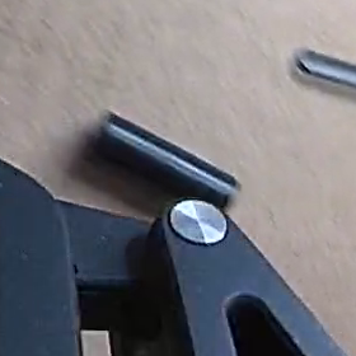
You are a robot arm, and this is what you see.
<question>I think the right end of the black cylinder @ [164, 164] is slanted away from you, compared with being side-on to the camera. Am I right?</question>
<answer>Yes</answer>
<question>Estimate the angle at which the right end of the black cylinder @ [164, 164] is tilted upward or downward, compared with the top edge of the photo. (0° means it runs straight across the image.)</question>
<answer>24° downward</answer>
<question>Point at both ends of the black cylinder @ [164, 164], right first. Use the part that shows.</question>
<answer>[236, 195] and [91, 132]</answer>
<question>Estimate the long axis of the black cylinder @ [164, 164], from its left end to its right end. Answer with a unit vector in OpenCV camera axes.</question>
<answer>(0.82, 0.39, 0.42)</answer>
